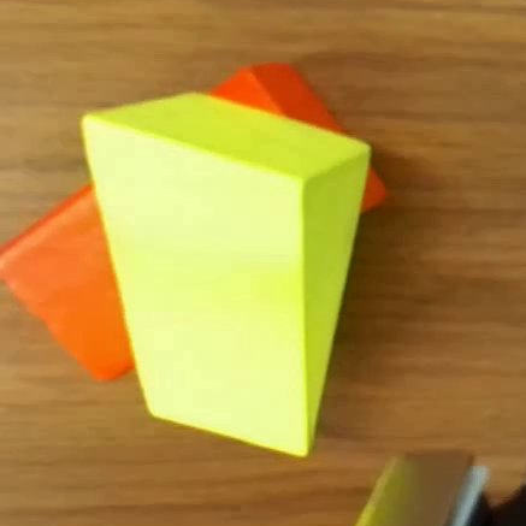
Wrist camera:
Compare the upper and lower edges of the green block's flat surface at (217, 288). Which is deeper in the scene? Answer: Lower.
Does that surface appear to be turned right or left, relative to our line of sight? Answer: Left.
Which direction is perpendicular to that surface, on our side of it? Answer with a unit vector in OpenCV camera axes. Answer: x=-0.49, y=0.58, z=-0.65
